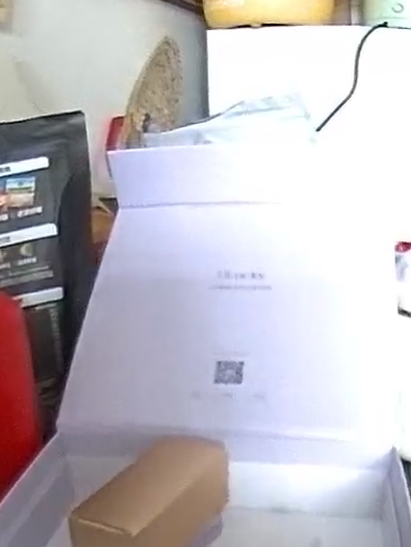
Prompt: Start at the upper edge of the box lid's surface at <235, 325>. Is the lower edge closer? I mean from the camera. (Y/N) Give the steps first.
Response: Normal (right, down, forward): (-0.13, -0.69, -0.71)
Result: Y

